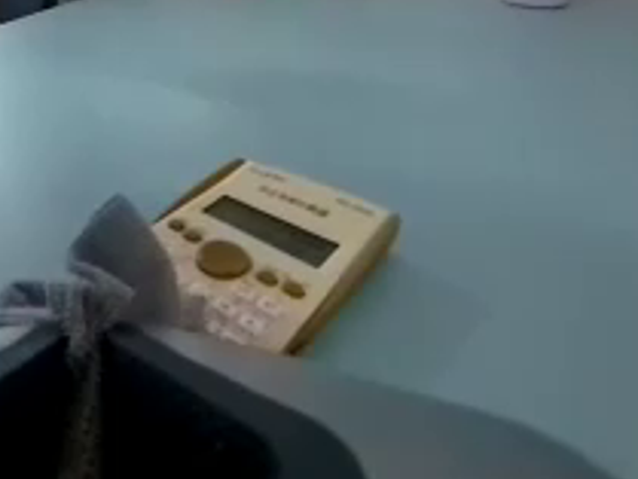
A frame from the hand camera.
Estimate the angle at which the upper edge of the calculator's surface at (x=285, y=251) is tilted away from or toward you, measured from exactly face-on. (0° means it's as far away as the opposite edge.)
45 degrees away.
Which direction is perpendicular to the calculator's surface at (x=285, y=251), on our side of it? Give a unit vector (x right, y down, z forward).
(0.03, -0.72, -0.69)
